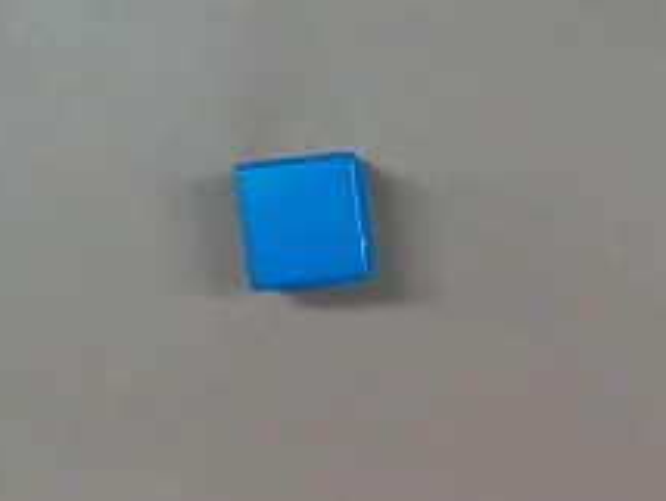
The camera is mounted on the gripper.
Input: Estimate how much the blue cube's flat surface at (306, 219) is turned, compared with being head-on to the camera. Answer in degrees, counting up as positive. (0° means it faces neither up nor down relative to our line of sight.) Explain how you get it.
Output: Normal (right, down, forward): [-0.13, 0.02, -0.99]
Result: 0
